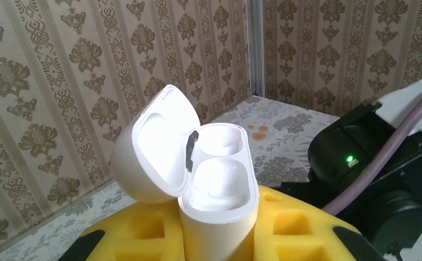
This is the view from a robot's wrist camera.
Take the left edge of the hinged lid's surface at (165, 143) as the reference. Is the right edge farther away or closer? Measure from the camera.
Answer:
farther away
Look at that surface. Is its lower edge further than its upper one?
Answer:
no
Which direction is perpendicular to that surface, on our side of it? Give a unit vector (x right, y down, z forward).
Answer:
x=0.82, y=-0.51, z=-0.27
